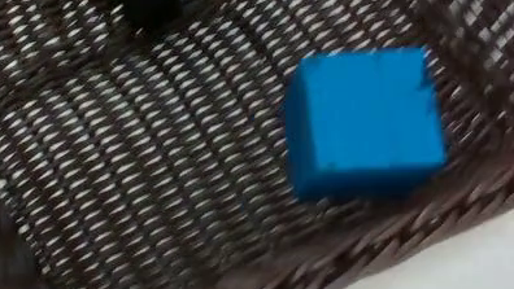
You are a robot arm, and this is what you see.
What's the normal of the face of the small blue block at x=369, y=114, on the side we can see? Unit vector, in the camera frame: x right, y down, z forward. [0.07, -0.45, -0.89]
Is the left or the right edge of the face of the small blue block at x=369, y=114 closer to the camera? The left edge
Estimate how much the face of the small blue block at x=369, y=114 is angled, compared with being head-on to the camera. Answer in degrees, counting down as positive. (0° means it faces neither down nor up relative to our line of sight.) -29
